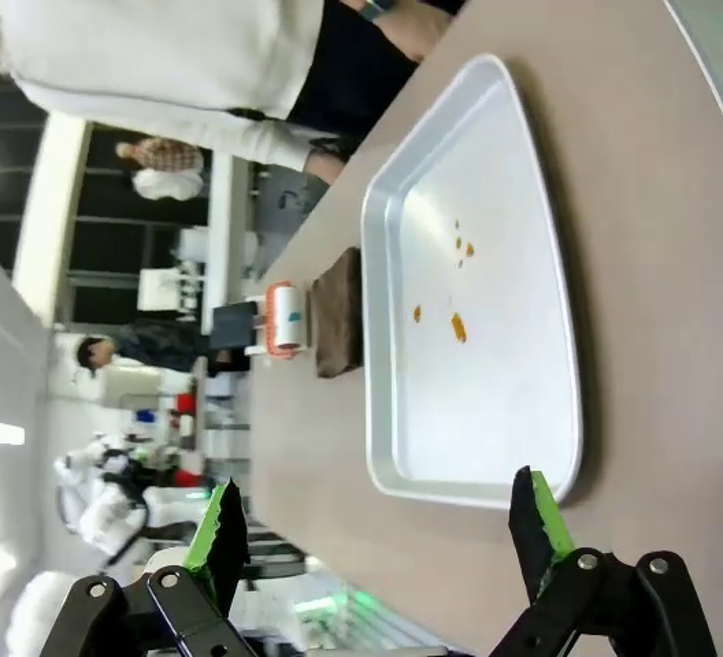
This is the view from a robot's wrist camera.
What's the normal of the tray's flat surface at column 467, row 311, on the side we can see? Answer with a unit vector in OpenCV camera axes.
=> [-0.91, -0.06, -0.41]
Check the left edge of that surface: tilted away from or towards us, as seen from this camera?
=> away
